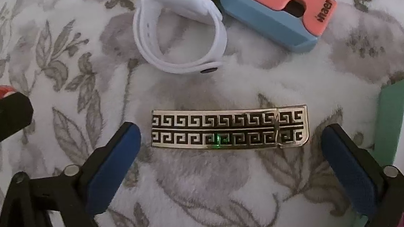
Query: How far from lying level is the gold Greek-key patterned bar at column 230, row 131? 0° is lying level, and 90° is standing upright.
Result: 4 degrees
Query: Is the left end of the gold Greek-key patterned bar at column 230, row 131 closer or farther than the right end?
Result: Farther
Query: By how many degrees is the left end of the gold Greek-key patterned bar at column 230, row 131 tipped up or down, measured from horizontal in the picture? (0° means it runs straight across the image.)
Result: 0 degrees
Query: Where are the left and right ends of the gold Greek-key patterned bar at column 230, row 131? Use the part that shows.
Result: column 150, row 127 and column 310, row 128
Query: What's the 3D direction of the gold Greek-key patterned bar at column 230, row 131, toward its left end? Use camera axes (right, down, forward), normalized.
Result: (-0.96, -0.01, 0.29)
